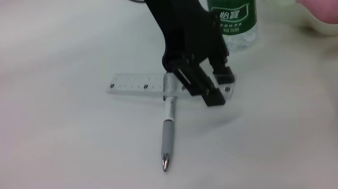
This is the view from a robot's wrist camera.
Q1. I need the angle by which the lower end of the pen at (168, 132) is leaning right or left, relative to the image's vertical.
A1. left by 4°

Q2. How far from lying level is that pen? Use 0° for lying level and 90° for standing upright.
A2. 2°

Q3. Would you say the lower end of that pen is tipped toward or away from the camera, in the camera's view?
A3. toward

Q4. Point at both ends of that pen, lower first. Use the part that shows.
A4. (165, 171) and (171, 96)

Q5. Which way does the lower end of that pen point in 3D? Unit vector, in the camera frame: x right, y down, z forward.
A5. [-0.06, 0.77, -0.63]

